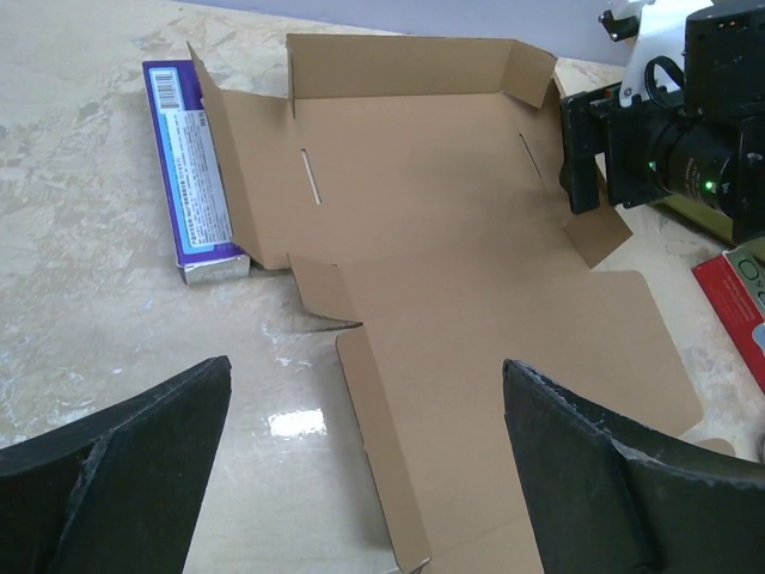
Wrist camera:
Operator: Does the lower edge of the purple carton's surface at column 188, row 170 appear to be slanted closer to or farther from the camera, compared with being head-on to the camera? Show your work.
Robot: Normal (right, down, forward): (0.28, -0.36, -0.89)
Result: Closer
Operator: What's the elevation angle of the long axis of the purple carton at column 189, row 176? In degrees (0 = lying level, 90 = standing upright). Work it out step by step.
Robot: Ends: upper column 164, row 60; lower column 212, row 278
Axis, lower to upper (right, down, forward): (-0.30, -0.92, 0.27)
Up: (0.29, -0.37, -0.88)
Result: 1 deg
